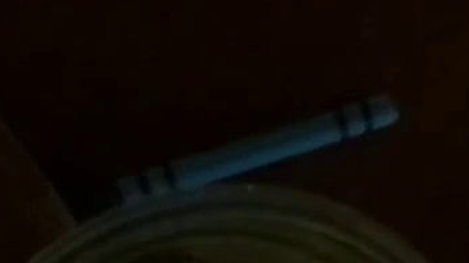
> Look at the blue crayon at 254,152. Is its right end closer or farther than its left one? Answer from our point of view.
Farther
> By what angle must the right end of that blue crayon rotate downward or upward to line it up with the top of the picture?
Turn it 17° down
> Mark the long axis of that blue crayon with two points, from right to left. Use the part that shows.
398,108 and 118,194
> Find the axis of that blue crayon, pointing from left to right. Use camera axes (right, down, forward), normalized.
[0.93, -0.26, 0.25]
